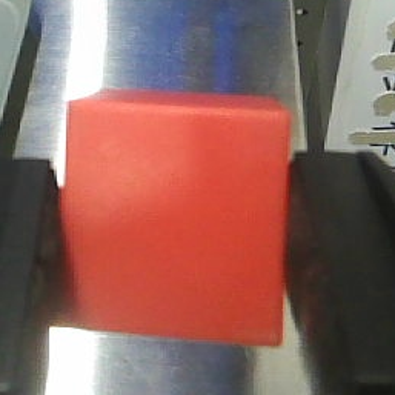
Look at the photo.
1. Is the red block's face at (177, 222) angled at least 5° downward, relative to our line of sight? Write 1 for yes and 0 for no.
1
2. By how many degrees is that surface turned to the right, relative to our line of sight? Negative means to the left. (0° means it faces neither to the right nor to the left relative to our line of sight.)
-4
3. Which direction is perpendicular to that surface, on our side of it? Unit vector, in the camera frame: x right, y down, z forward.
x=-0.04, y=0.28, z=-0.96
